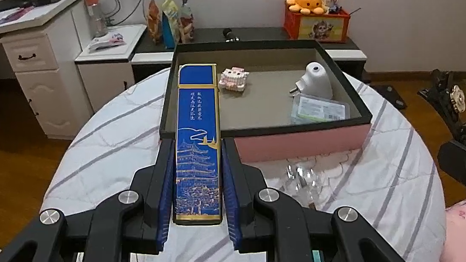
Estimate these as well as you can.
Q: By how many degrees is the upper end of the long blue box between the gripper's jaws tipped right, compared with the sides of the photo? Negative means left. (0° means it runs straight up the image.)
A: 0
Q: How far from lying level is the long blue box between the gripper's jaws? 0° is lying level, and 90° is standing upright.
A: 21 degrees.
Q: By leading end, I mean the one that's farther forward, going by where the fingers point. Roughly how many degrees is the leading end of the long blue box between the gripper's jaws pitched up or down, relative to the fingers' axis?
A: Up by 39 degrees.
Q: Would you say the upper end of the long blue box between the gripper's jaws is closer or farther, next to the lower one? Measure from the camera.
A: Farther.
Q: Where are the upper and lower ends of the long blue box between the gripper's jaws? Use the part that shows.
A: (197, 64) and (198, 224)
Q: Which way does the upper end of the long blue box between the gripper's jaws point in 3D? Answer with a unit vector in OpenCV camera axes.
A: (-0.07, -0.91, 0.41)
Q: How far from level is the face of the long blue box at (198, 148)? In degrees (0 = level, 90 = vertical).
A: 21 degrees.
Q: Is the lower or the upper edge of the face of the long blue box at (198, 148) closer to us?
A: The lower edge.
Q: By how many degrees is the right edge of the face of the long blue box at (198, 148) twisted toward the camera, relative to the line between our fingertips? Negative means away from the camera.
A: 3
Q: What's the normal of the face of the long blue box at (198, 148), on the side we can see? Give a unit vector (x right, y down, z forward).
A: (0.08, -0.42, -0.91)
